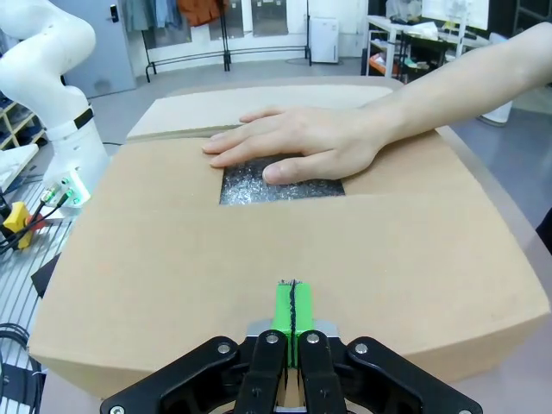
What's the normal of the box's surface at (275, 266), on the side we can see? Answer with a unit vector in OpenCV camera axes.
[-0.05, -0.74, -0.67]
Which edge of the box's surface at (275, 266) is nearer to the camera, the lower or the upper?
The lower edge.
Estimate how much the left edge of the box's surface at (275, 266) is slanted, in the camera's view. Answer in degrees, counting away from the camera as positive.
4
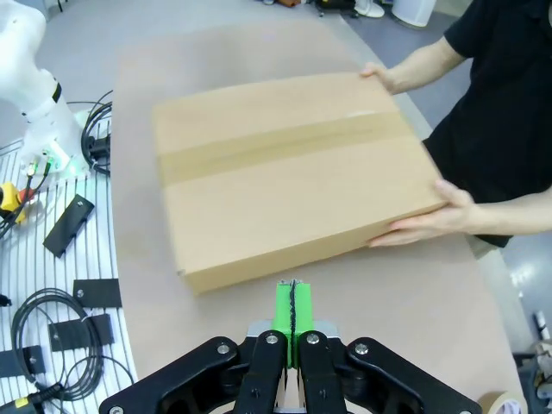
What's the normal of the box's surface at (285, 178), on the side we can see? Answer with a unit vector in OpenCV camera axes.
[0.07, -0.42, -0.91]
